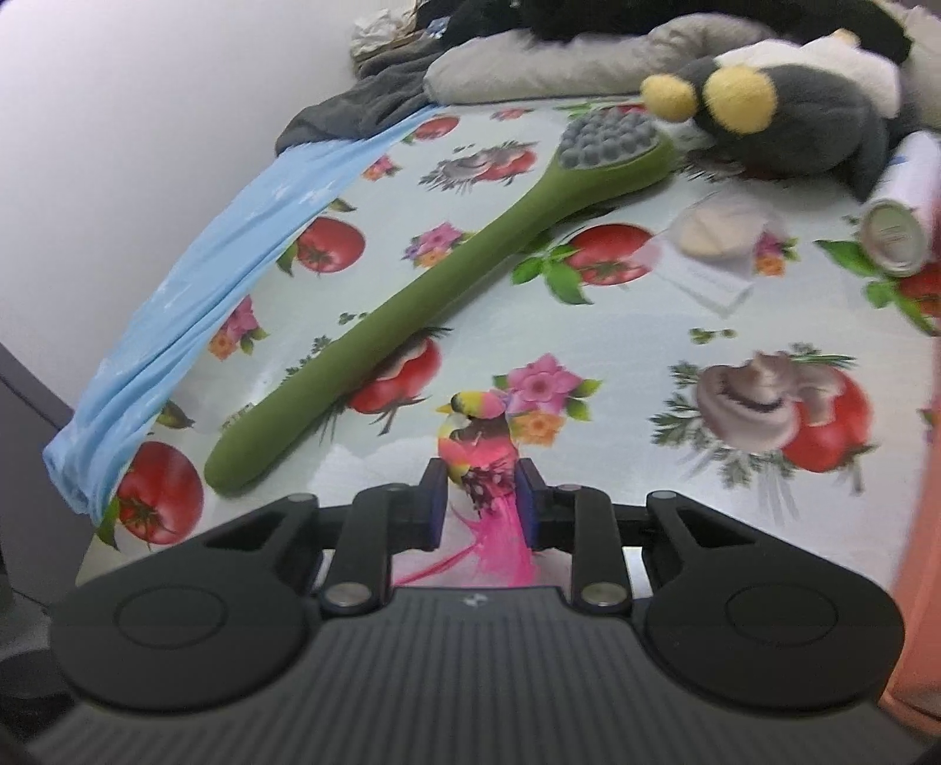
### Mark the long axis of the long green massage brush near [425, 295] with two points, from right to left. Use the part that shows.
[657, 123] and [211, 487]

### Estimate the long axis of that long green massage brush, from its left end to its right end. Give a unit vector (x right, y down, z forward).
[0.73, -0.66, 0.17]

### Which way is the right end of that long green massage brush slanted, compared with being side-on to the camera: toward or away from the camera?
away

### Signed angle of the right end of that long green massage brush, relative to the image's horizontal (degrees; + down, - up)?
-39

